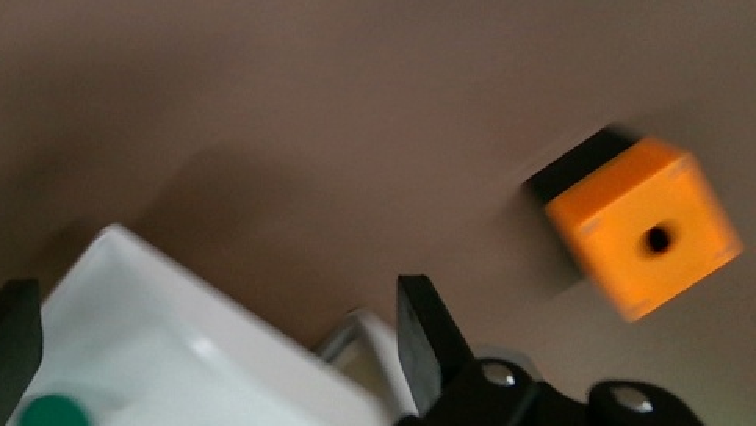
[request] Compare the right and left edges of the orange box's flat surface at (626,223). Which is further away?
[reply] right
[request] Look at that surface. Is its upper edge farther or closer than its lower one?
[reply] closer
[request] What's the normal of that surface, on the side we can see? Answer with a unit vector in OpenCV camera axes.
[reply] [0.24, 0.41, -0.88]
